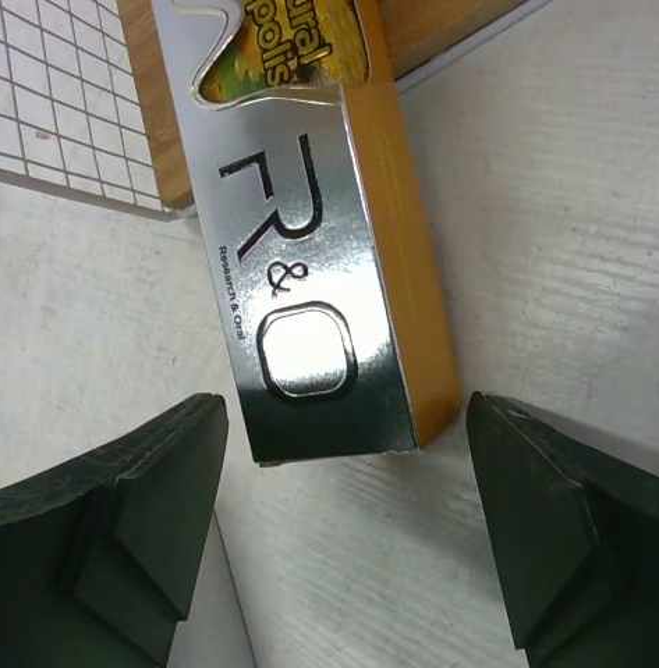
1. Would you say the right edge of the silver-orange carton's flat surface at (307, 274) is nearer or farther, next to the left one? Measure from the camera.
Nearer
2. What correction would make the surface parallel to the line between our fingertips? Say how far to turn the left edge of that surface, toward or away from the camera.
Turn it toward the camera by 22°
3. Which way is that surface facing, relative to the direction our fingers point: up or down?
Up
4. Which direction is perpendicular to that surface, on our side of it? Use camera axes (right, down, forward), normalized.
[-0.40, 0.15, -0.90]
